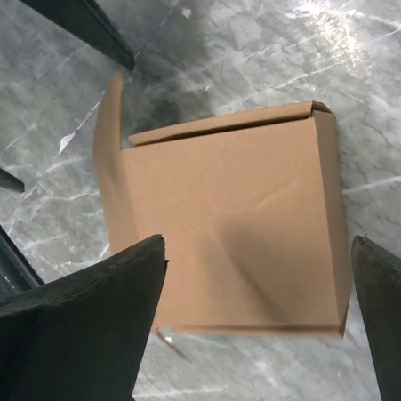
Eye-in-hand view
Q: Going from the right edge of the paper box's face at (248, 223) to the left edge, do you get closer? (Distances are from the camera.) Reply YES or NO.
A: NO
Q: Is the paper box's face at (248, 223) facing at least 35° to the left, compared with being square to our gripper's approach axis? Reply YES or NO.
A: NO
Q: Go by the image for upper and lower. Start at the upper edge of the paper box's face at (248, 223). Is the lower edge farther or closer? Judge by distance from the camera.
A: farther
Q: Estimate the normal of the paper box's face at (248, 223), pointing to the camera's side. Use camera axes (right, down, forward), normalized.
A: (-0.43, 0.18, -0.88)
